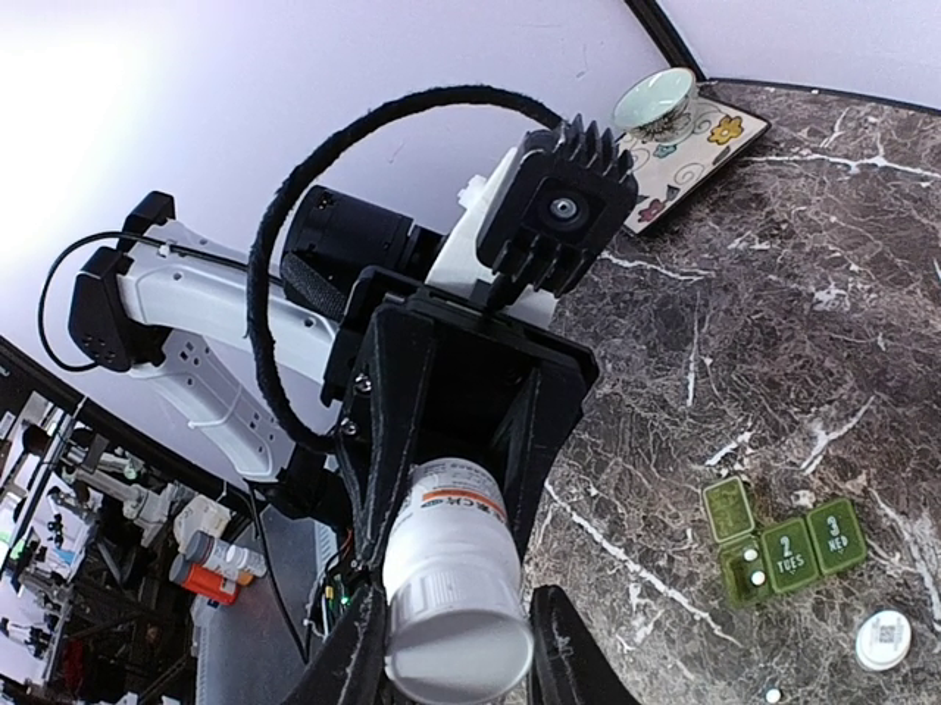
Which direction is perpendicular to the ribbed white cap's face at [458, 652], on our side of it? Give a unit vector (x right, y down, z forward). (0.10, 0.05, -0.99)
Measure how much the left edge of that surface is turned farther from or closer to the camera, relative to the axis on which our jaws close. closer by 4°
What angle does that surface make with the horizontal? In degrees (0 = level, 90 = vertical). 65°
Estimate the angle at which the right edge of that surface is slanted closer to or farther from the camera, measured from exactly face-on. farther by 5°
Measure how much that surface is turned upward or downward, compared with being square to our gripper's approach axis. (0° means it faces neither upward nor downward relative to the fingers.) up by 23°
